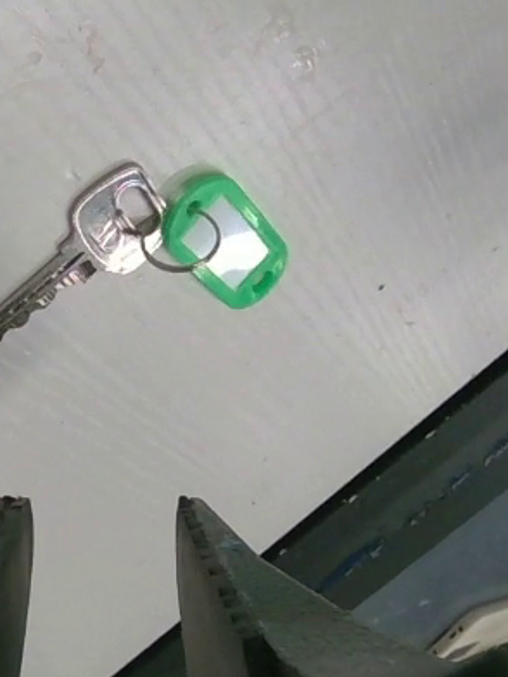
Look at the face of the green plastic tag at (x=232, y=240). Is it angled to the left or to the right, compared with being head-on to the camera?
to the right

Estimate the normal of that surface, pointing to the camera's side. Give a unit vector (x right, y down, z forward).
(0.57, 0.57, -0.59)

